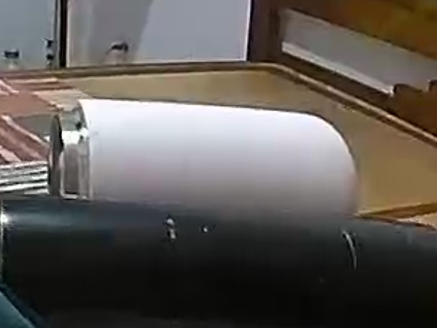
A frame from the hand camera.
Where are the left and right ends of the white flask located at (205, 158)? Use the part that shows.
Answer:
(47, 149) and (360, 173)
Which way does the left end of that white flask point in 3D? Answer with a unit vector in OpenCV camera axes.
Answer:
x=-0.96, y=-0.05, z=-0.29
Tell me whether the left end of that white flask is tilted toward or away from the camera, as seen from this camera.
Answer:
toward the camera
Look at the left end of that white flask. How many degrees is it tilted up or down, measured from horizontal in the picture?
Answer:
4° up
